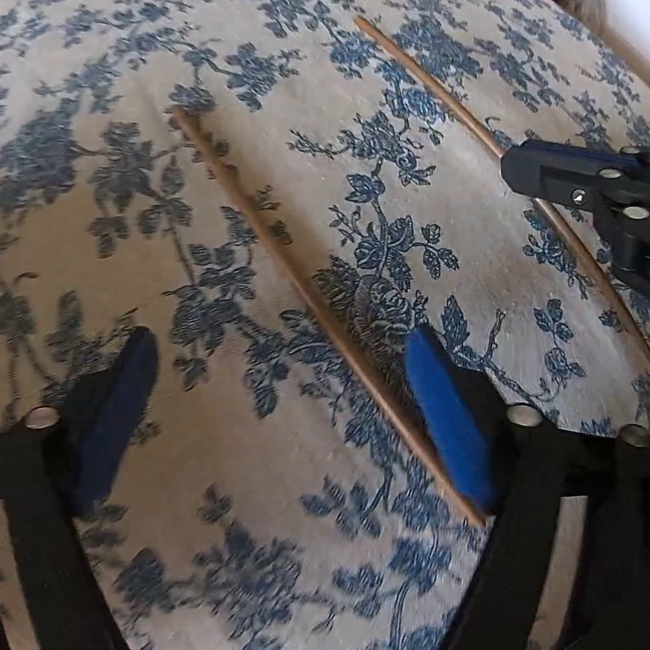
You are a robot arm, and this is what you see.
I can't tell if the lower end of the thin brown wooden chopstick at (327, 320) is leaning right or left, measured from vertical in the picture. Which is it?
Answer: Right
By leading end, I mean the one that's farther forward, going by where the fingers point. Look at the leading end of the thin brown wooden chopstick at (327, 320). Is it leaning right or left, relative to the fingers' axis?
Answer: Left
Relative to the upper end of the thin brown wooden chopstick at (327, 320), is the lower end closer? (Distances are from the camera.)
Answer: Yes
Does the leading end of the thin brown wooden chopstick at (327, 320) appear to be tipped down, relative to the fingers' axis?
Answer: No
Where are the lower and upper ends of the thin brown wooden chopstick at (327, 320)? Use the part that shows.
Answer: (481, 525) and (175, 107)
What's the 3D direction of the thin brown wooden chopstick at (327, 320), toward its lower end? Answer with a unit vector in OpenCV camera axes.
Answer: (0.57, 0.80, -0.19)
